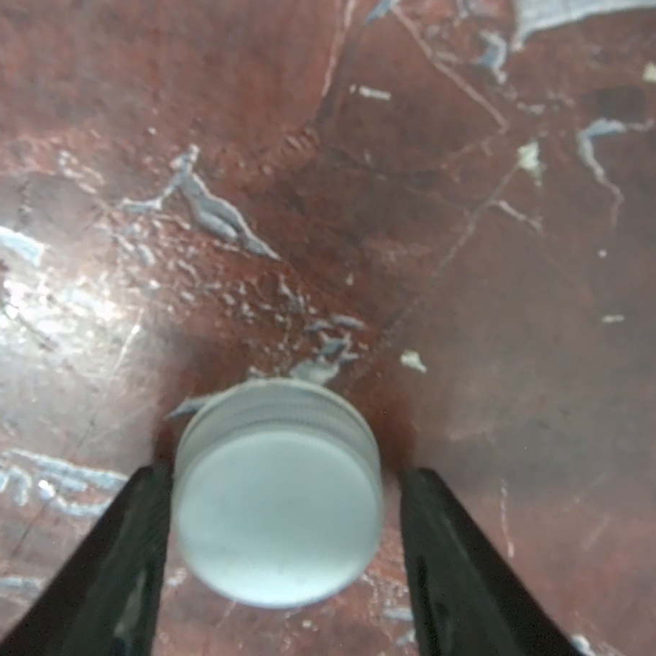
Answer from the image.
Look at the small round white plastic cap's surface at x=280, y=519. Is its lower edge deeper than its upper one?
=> yes
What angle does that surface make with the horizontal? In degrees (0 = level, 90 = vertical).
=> 9 deg
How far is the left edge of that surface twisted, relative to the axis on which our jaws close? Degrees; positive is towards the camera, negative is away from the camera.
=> 1
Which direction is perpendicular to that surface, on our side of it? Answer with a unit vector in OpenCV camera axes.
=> [0.11, 0.35, -0.93]
